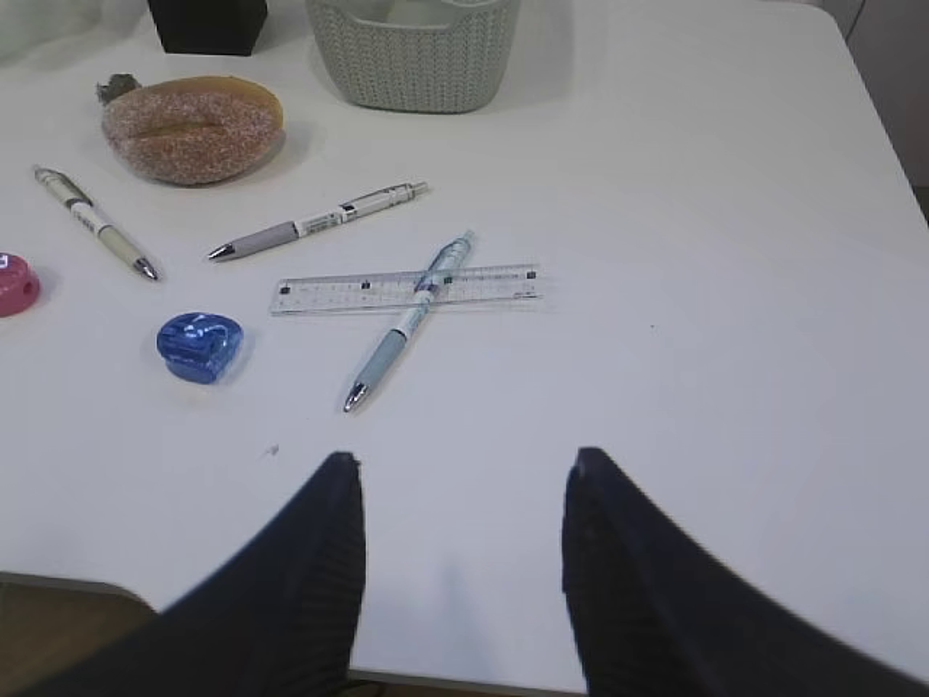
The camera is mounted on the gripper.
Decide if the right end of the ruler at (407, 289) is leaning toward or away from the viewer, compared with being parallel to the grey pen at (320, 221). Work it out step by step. Ends: right (539, 280); left (269, 298)
Axis, left to right (right, down, forward): x=1.00, y=-0.07, z=0.02
Other ends: right (426, 185); left (208, 258)
Other axis, left to right: x=0.88, y=-0.38, z=0.29
Result: Toward
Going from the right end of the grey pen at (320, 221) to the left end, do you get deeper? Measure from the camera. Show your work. Ends: left (208, 258); right (426, 185)
Axis, right to left (right, down, forward): x=-0.88, y=0.38, z=-0.29
Result: No
